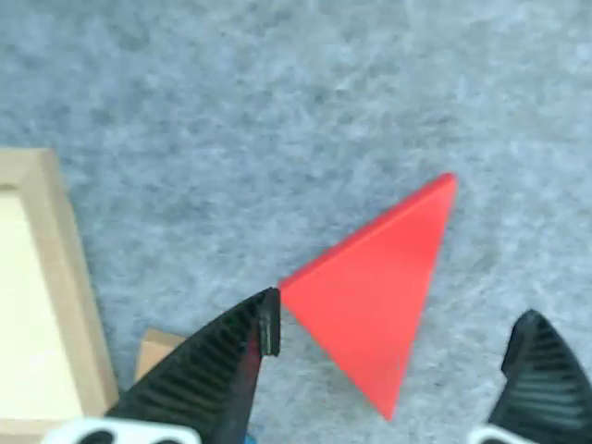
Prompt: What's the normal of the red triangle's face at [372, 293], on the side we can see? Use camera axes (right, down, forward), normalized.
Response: x=-0.03, y=0.38, z=-0.92

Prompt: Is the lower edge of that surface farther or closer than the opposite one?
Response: Farther

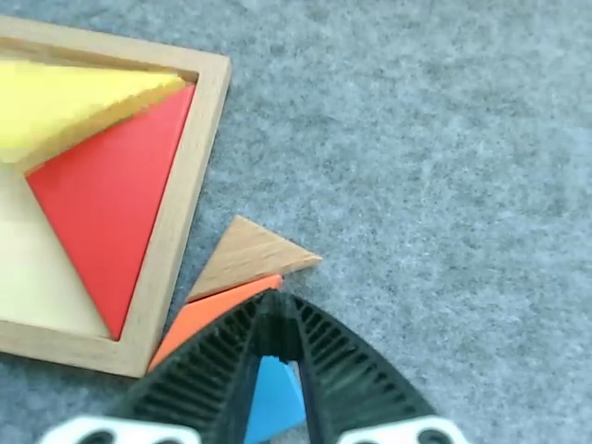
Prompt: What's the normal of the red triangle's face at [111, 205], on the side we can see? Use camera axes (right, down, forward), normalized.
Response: x=0.03, y=-0.27, z=-0.96

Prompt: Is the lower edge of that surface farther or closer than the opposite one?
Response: Closer

